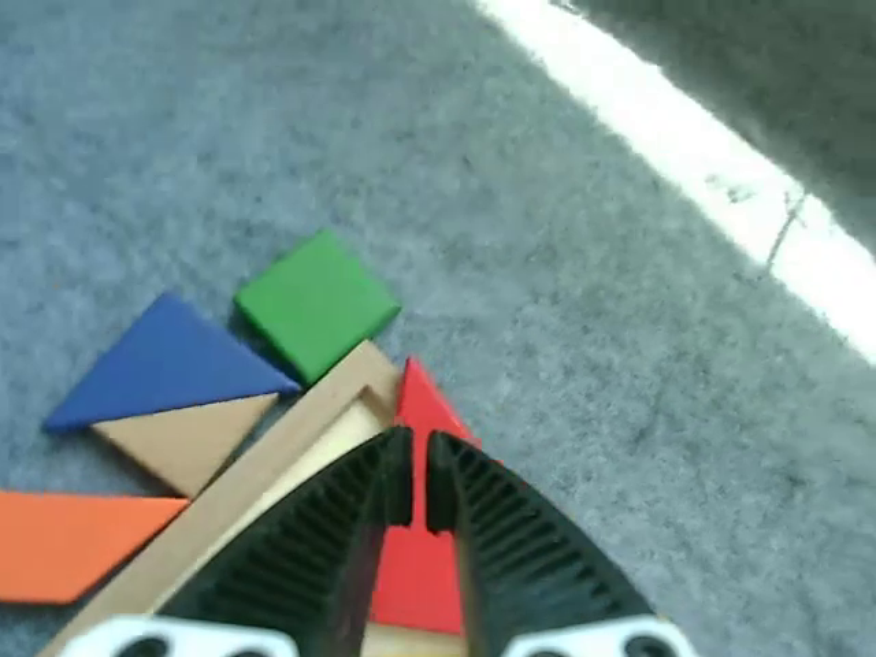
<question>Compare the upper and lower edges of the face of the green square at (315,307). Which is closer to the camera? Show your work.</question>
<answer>Normal (right, down, forward): x=0.12, y=-0.29, z=-0.95
Result: Lower.</answer>
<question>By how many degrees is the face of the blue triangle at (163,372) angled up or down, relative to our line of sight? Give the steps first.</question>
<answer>Normal (right, down, forward): x=0.13, y=-0.31, z=-0.94
Result: Up by 15 degrees.</answer>
